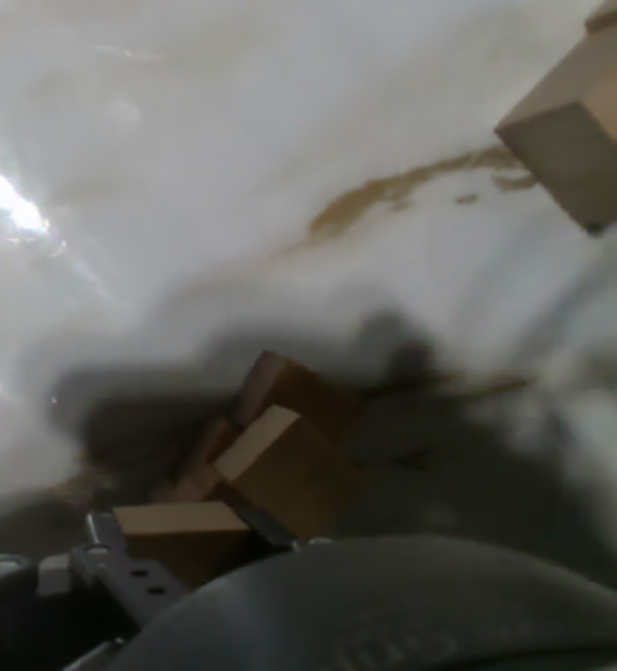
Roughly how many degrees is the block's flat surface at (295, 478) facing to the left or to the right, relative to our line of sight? 20° to the right
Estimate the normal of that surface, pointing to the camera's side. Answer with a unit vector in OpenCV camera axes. x=0.36, y=0.06, z=-0.93
